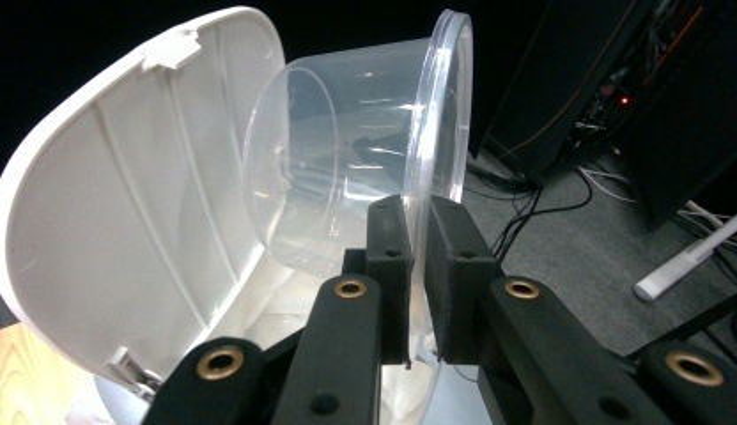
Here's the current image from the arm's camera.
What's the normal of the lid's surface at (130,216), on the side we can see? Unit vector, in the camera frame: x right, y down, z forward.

[0.96, 0.28, -0.10]

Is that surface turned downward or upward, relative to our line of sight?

down

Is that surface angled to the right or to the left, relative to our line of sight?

right

